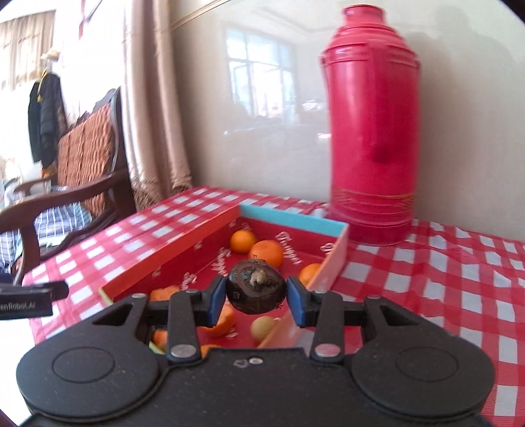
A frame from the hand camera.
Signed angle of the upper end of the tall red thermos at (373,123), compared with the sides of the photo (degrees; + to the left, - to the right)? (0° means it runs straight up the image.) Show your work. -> Ends: upper (357,4); lower (368,244)
Result: 3
